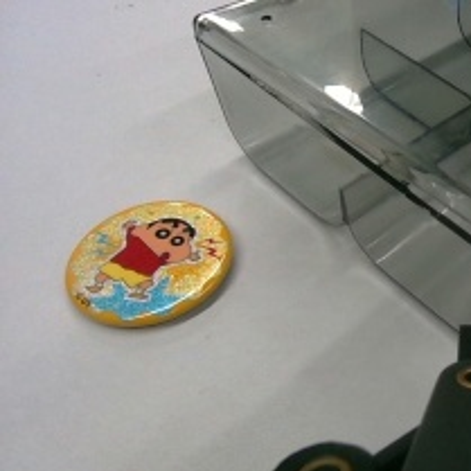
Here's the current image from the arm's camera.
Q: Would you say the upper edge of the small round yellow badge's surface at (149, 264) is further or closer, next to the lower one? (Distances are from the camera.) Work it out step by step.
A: Normal (right, down, forward): [-0.24, -0.59, -0.77]
Result: further
